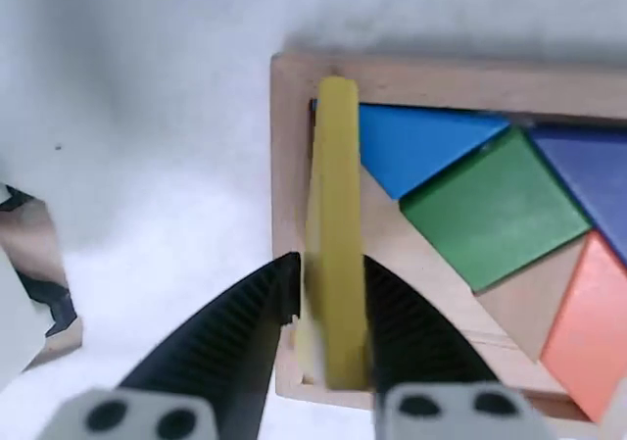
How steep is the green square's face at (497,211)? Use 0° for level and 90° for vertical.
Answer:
1 degree.
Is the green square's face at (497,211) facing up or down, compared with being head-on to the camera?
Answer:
Down.
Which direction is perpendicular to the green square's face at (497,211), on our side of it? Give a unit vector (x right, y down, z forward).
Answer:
x=-0.16, y=0.49, z=-0.86
